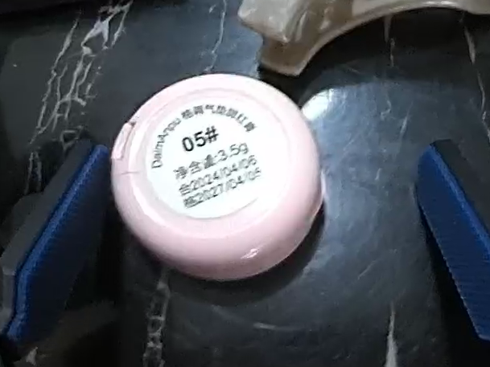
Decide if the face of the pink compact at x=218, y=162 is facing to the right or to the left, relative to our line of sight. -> Left.
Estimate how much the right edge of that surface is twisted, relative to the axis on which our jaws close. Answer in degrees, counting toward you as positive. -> 6
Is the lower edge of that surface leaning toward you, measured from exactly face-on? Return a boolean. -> True
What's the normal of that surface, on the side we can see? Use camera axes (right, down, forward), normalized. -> (-0.14, -0.32, -0.94)
